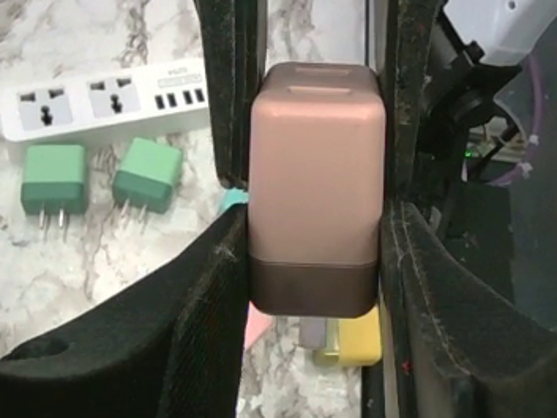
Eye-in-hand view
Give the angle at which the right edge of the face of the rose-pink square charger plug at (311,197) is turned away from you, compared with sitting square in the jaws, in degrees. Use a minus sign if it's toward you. -1
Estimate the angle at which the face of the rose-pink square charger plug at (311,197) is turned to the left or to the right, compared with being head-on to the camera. 4 degrees left
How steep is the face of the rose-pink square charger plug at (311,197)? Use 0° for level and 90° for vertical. 47 degrees
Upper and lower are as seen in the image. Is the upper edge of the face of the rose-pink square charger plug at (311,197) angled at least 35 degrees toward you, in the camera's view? No
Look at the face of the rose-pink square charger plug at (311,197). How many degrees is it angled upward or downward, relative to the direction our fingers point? 36 degrees up
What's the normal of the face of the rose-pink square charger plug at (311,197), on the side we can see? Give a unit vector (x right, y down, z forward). x=-0.11, y=0.35, z=-0.93
